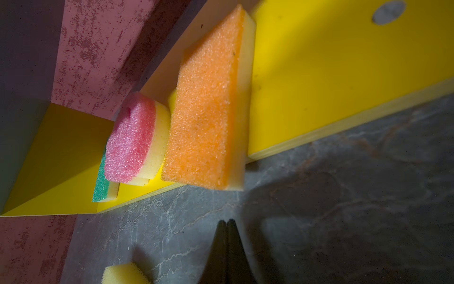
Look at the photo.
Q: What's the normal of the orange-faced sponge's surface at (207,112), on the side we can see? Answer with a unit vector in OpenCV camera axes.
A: x=-0.65, y=-0.24, z=-0.72
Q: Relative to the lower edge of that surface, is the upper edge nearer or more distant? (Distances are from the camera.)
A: more distant
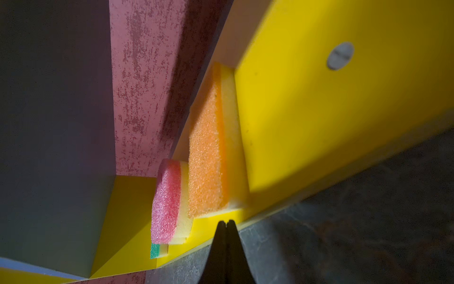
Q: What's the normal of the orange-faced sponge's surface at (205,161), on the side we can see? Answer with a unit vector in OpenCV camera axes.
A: x=-0.86, y=-0.15, z=-0.48
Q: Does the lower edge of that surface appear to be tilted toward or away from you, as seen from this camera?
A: toward me
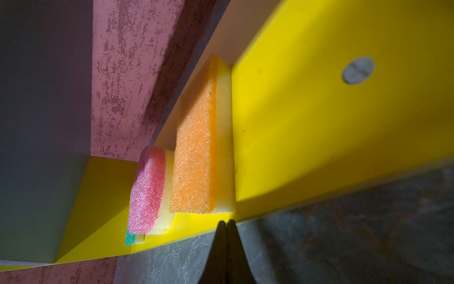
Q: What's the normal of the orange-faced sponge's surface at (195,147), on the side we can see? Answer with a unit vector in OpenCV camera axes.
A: x=-0.78, y=-0.20, z=-0.59
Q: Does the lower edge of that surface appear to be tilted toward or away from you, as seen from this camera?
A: toward me
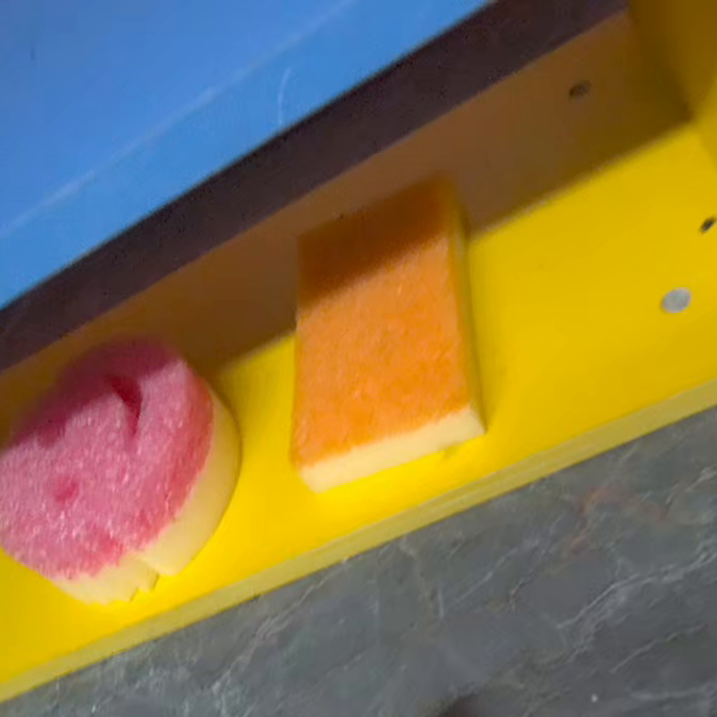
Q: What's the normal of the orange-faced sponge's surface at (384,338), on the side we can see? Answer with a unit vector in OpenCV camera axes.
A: x=-0.45, y=-0.64, z=-0.62
